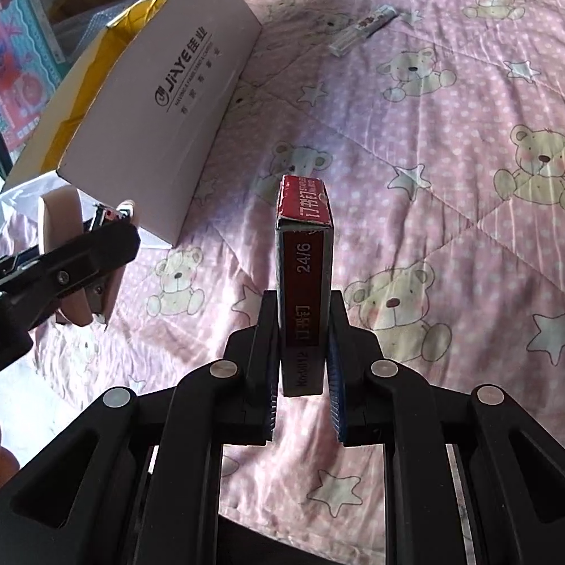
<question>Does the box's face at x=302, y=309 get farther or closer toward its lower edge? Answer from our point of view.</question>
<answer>farther</answer>
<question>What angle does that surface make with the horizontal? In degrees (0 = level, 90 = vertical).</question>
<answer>57 deg</answer>
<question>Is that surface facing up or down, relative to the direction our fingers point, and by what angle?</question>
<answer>down by 5 deg</answer>
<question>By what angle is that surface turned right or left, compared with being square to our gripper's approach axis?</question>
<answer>right by 2 deg</answer>
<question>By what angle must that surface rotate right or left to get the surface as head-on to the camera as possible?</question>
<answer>turn it left by 4 deg</answer>
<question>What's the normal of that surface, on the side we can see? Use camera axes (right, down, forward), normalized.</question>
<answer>[0.00, 0.53, -0.85]</answer>
